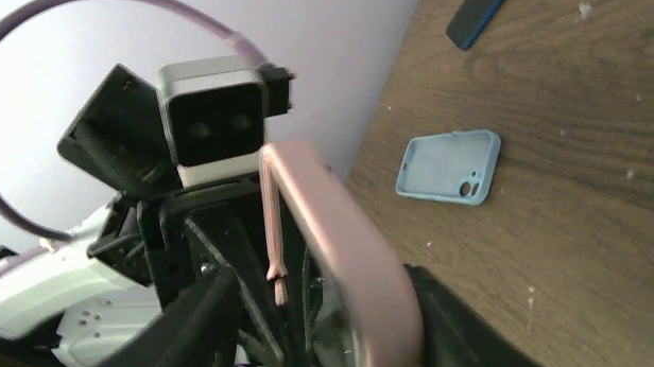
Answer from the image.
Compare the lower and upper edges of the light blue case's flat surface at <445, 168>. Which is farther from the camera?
the upper edge
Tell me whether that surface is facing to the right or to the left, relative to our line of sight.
to the left
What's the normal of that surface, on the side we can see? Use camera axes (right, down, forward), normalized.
(-0.89, -0.29, -0.36)
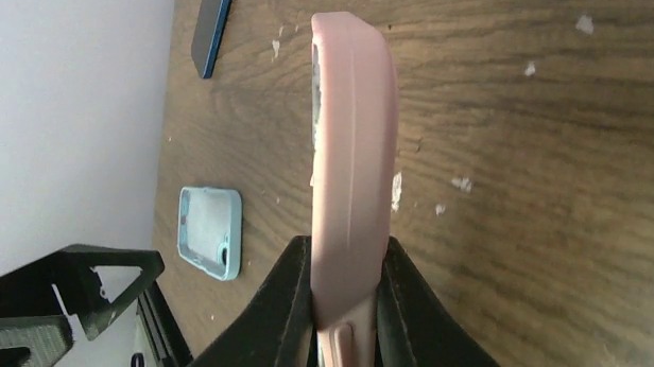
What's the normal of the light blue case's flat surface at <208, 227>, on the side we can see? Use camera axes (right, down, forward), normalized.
(-0.83, 0.03, -0.56)
